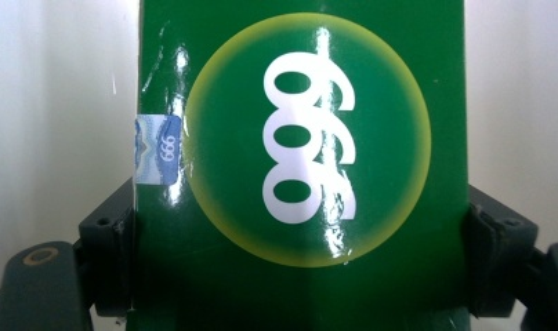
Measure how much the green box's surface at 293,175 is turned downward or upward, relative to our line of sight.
down by 2°
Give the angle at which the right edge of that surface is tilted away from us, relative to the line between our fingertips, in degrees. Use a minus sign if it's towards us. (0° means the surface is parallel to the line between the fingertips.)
1
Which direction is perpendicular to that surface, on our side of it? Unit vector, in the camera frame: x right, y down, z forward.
(0.07, 0.01, -1.00)
